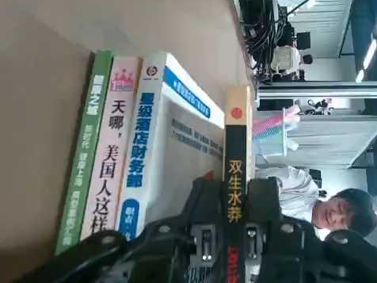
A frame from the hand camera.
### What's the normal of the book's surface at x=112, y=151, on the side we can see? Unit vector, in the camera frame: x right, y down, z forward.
[-0.31, -0.17, -0.94]

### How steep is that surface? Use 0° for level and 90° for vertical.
89 deg

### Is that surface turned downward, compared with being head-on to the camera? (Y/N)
N

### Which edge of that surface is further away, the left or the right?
left

